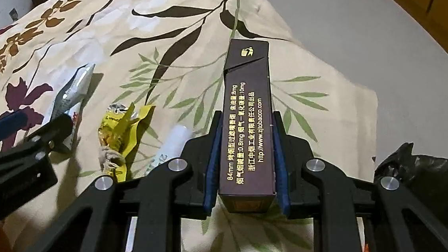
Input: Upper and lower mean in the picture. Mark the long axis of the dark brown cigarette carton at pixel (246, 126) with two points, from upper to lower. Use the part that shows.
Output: (247, 39) and (245, 212)
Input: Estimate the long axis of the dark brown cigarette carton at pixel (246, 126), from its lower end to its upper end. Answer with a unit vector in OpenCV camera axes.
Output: (0.06, -0.88, 0.47)
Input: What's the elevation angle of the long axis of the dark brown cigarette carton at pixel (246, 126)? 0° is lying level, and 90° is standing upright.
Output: 3°
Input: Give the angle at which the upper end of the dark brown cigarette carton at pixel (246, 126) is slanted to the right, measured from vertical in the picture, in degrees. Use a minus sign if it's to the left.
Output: 1
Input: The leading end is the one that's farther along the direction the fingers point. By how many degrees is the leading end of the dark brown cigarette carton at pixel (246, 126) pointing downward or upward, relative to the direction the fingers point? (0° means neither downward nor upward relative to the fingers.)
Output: 31° up
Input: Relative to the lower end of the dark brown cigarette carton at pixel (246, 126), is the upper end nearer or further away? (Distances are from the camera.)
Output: Further away
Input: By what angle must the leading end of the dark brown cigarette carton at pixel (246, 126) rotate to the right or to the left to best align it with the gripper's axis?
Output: 0°
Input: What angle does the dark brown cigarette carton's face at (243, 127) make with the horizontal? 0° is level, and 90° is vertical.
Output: 4°
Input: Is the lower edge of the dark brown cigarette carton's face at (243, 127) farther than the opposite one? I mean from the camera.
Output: Nope
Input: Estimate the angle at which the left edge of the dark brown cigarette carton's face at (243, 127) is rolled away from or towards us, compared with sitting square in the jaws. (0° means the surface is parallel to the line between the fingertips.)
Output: 2° away
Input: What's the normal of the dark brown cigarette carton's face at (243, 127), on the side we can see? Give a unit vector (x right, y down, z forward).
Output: (-0.11, -0.48, -0.87)
